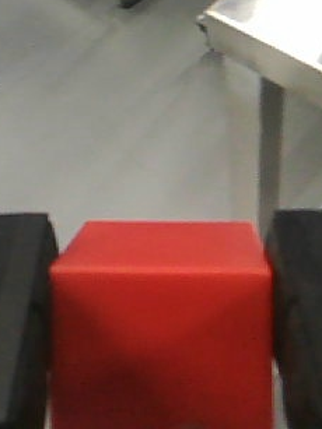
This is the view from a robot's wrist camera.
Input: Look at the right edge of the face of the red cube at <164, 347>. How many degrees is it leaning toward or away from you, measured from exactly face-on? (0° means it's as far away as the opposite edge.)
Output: Toward me by 1°.
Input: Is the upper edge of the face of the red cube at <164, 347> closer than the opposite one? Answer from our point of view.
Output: Yes.
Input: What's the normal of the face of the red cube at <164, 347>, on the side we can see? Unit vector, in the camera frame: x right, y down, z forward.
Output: [-0.01, 0.42, -0.91]
